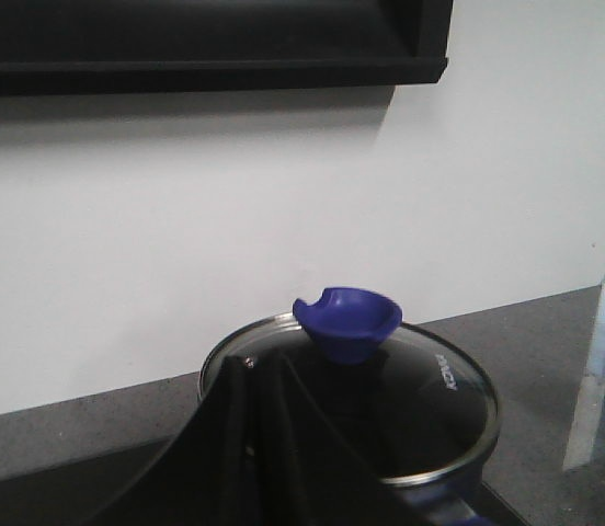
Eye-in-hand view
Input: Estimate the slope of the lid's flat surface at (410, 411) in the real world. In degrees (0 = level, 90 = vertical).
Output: 2°
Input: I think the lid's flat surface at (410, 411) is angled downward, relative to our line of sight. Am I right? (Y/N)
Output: N
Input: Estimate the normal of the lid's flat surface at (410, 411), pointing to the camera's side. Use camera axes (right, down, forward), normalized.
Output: [0.05, -0.93, -0.37]
